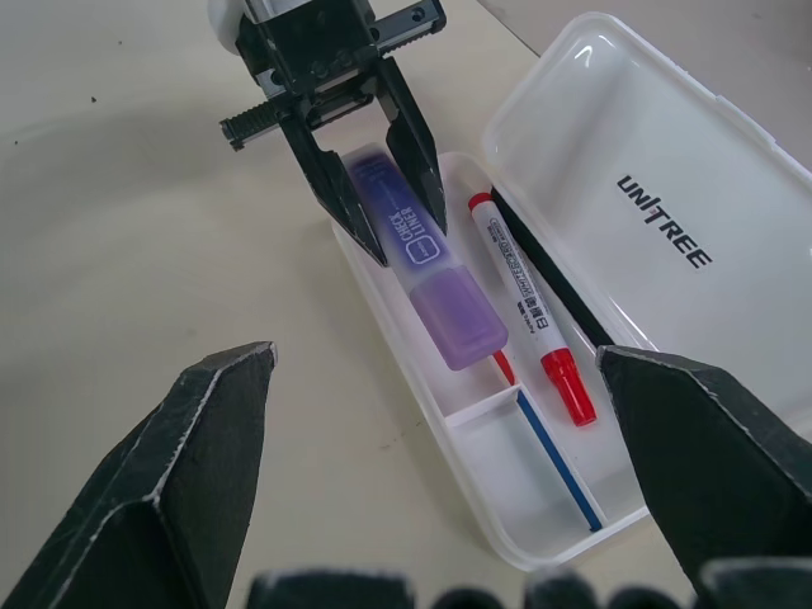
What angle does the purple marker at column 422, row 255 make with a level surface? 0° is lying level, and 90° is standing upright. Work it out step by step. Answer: Ends: upper column 358, row 149; lower column 484, row 359
Axis, lower to upper (right, down, forward): (-0.45, -0.81, 0.39)
Up: (0.02, -0.51, -0.86)
Result: 4°
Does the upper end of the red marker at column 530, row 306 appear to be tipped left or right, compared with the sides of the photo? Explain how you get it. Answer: Ends: upper column 477, row 194; lower column 586, row 424
Result: left
